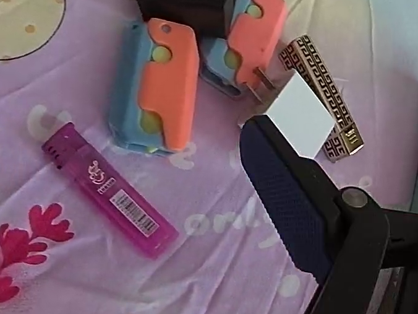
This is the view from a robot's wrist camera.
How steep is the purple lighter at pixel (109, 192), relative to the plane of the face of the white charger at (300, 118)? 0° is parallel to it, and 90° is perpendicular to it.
10 degrees.
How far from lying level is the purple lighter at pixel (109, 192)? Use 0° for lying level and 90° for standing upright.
0 degrees.
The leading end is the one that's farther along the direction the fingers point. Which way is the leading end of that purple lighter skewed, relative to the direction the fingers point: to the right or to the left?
Left.
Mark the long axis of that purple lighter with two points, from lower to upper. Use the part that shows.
(167, 248) and (53, 132)
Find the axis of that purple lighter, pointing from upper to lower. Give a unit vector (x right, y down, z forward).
(0.70, 0.70, 0.16)
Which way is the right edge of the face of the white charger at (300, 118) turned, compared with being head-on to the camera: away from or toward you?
Away.
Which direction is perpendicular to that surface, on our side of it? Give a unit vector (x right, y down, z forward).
(0.45, 0.00, -0.89)
